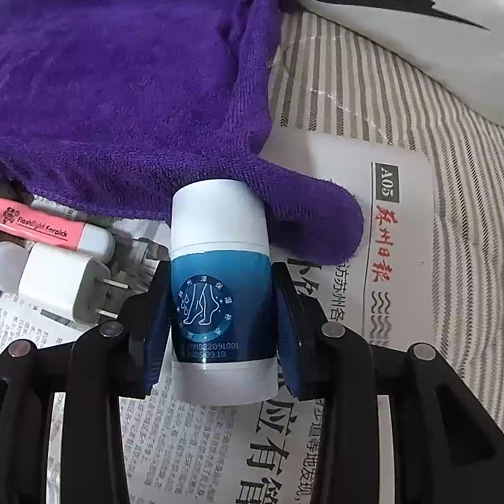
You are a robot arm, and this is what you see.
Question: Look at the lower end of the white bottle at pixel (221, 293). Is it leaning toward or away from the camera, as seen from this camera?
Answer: Toward the camera

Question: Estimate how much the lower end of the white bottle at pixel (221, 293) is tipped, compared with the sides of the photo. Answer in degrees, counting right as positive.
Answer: 2

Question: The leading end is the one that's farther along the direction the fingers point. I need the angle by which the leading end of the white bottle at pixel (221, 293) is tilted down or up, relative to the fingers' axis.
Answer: 45° up

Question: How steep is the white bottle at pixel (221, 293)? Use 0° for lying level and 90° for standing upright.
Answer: 2°

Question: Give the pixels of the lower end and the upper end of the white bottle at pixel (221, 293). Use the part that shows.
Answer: (224, 405) and (218, 179)

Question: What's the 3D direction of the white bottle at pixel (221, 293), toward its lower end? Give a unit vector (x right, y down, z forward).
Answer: x=0.07, y=0.95, z=-0.31

